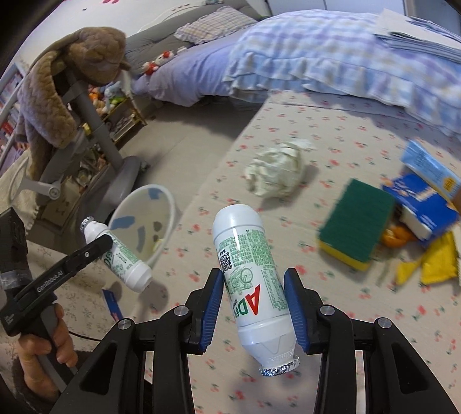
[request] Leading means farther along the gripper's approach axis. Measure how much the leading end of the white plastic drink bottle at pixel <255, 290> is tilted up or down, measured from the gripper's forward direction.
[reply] Up by 48°.
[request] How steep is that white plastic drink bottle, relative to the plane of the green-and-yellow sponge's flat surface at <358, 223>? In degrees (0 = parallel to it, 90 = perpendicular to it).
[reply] 8°.
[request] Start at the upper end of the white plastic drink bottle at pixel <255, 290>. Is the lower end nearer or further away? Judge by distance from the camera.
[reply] Nearer.
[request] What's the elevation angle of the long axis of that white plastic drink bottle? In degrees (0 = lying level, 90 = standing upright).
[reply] 4°.
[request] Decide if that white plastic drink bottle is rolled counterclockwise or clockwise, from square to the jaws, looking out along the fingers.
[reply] Counterclockwise.
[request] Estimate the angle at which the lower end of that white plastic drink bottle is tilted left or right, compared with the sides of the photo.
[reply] Right by 18°.
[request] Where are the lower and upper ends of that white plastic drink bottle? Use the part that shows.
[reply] <283, 373> and <230, 205>
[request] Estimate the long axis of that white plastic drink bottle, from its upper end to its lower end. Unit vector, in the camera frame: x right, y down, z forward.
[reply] (0.23, 0.81, -0.55)
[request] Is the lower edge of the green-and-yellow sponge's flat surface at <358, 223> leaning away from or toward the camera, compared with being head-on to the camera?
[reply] Toward the camera.
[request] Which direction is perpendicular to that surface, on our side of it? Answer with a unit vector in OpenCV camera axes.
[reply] (-0.45, -0.53, -0.72)
